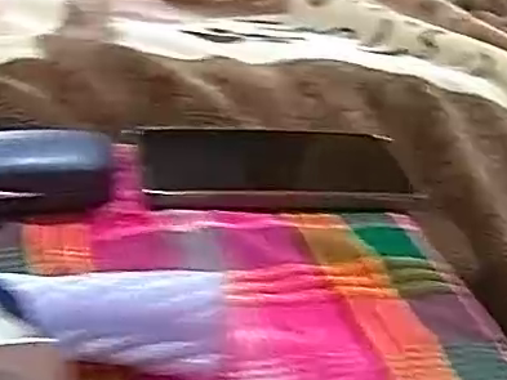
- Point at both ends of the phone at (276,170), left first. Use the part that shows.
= (130,168) and (422,178)
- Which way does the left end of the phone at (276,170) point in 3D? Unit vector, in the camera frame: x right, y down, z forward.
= x=-0.96, y=-0.02, z=-0.28
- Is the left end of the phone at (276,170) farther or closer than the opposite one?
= Closer
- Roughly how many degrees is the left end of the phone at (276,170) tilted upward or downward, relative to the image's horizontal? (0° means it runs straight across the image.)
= Up by 2°
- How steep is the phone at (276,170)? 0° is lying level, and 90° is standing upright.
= 1°
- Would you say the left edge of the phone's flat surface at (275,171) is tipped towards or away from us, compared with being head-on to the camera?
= Towards
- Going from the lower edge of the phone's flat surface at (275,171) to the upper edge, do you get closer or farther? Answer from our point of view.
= Farther
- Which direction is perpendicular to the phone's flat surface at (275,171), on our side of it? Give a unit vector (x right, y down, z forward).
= x=0.17, y=-0.84, z=-0.52
